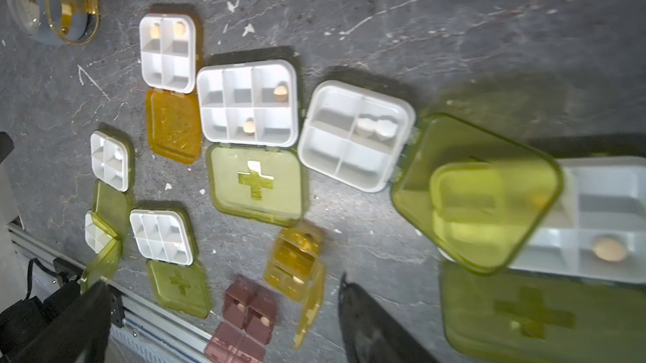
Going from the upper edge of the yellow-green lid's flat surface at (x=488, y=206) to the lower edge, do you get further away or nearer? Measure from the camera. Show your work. Normal (right, down, forward): (-0.29, 0.25, -0.92)
Result: Further away.
